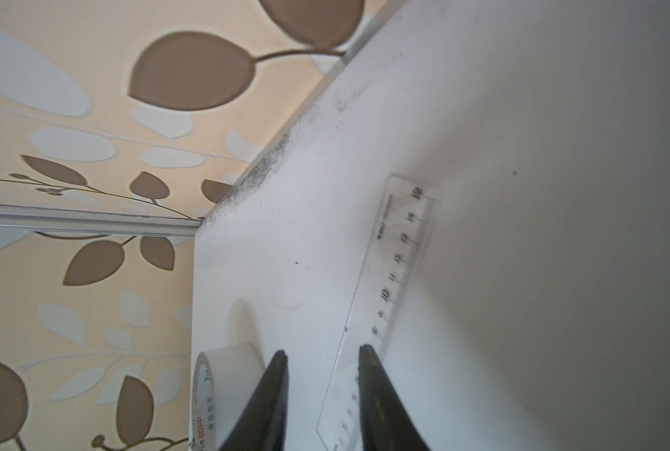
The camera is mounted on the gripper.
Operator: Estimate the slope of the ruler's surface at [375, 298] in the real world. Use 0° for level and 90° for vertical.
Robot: 0°
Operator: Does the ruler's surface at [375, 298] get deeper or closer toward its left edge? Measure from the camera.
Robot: Deeper
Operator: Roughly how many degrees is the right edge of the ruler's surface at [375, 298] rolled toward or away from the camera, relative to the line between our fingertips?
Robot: 53° toward
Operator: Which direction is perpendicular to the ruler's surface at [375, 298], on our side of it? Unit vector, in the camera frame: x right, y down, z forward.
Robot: [-0.76, -0.07, -0.64]
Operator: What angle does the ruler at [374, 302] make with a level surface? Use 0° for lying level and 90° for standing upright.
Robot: 0°
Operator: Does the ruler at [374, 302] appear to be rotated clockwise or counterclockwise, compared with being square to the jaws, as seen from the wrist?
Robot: Clockwise
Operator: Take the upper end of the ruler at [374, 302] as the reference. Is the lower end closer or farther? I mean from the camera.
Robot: Farther
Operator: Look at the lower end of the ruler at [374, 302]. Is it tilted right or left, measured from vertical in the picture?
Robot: Left
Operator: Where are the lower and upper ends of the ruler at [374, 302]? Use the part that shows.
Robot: [321, 446] and [418, 181]
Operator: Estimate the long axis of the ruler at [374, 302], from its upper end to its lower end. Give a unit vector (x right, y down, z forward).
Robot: [-0.29, 0.92, 0.25]
